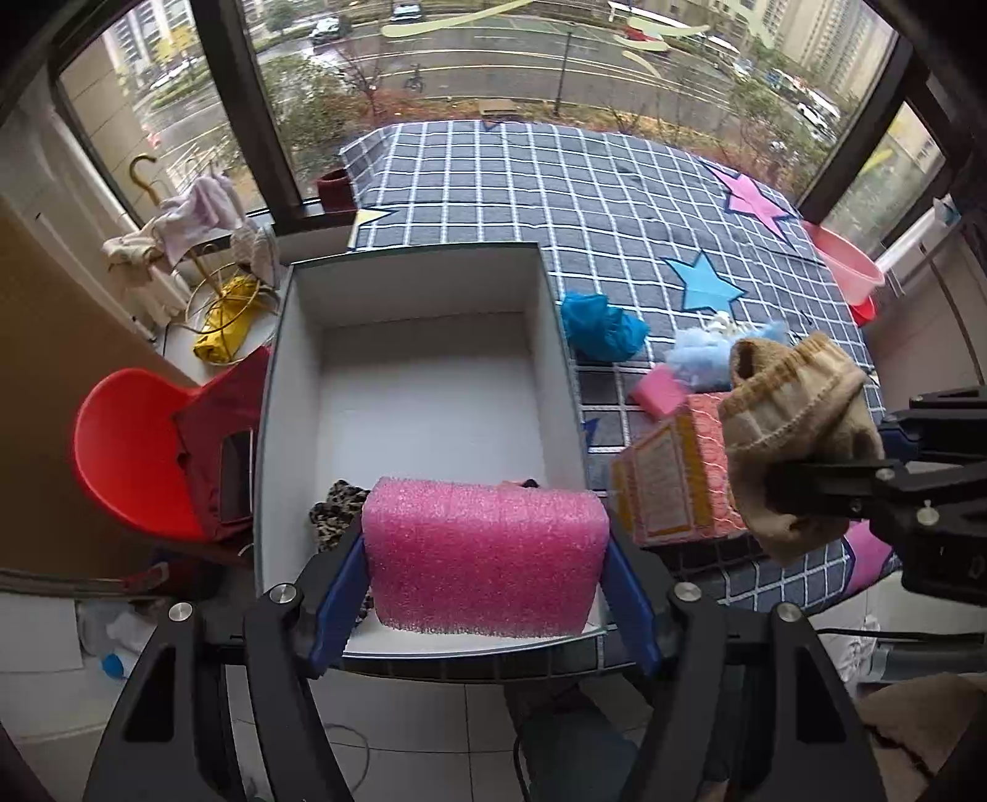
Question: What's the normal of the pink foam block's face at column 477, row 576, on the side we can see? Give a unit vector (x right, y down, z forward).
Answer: x=-0.02, y=0.16, z=-0.99

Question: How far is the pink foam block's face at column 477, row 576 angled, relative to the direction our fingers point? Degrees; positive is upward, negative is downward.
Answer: 3

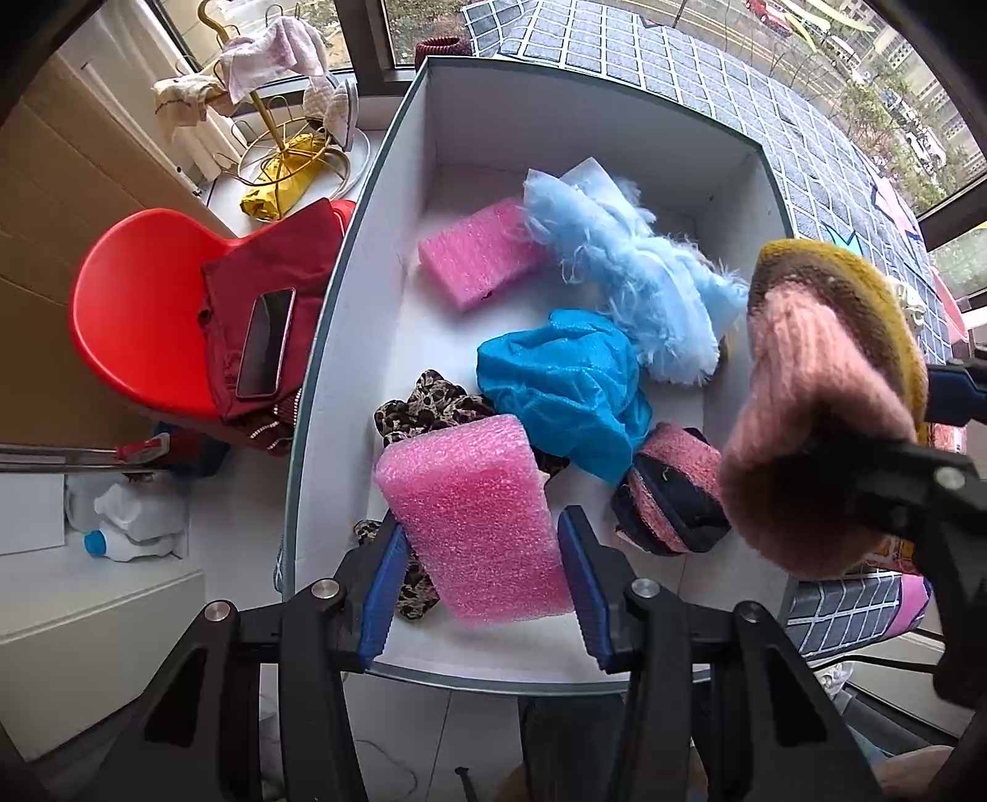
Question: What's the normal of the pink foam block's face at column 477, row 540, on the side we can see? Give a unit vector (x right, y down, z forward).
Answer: x=0.03, y=0.27, z=-0.96

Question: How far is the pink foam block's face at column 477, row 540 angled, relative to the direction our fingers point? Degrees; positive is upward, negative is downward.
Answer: -3

